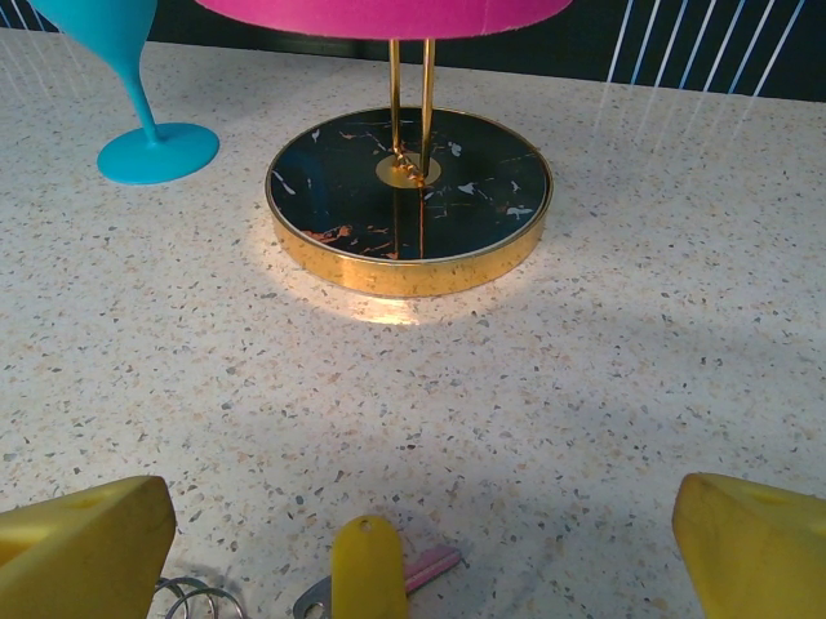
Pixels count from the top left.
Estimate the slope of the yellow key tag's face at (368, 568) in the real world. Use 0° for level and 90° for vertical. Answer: 2°.
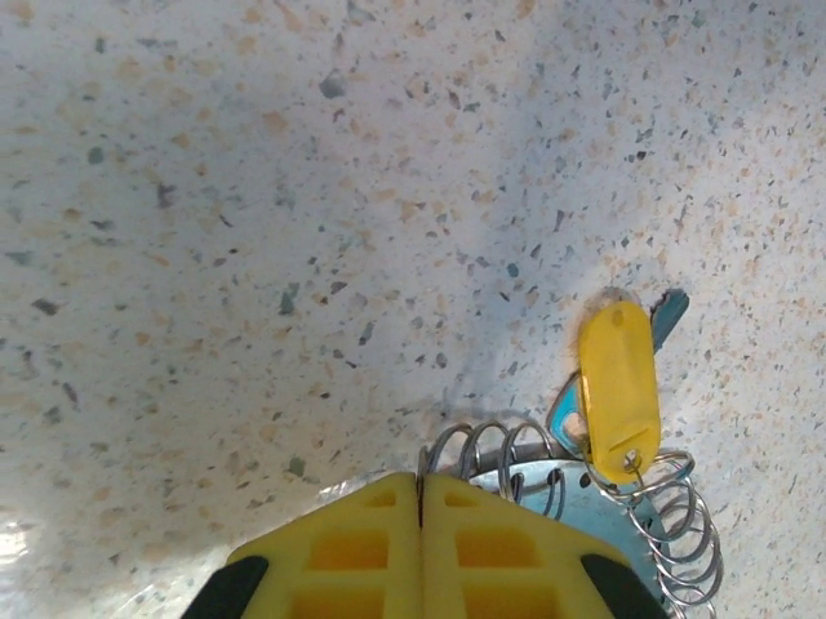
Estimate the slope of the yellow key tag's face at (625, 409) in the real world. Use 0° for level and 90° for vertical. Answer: 4°.
